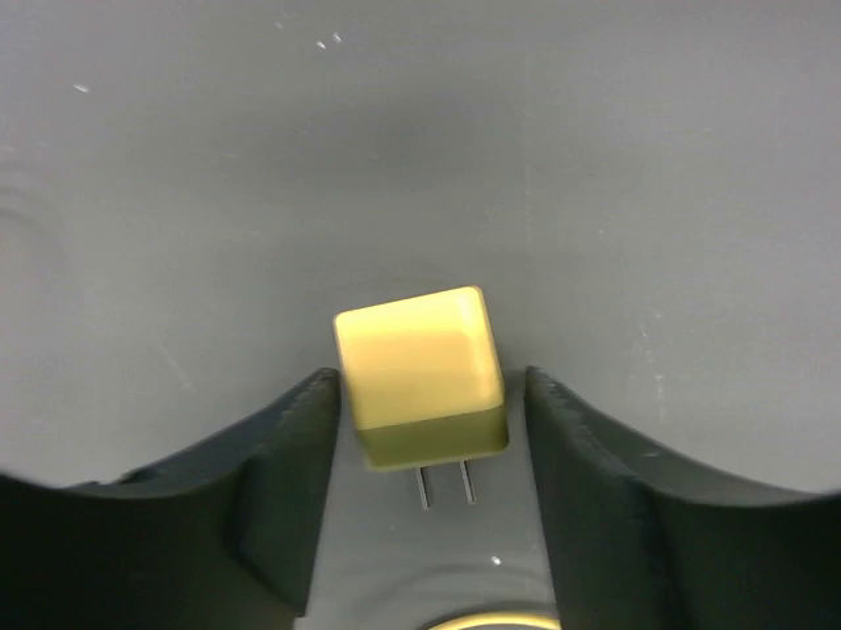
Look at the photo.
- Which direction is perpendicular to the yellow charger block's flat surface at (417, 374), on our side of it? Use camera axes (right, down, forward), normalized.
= [-0.16, 0.04, -0.99]
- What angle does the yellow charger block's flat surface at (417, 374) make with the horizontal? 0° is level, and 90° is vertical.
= 4°
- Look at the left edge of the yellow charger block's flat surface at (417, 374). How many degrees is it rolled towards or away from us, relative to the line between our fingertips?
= 7° away
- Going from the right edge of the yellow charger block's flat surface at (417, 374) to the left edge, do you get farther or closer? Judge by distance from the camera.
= farther
